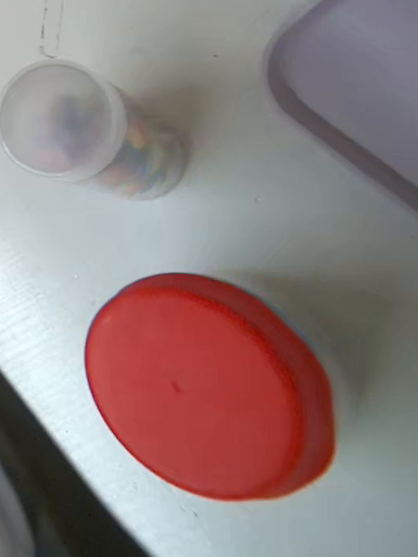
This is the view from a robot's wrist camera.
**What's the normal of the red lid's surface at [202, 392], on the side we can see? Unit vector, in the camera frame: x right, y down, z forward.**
[-0.20, 0.04, -0.98]

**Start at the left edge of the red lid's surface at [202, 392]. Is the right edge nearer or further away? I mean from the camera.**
Nearer.

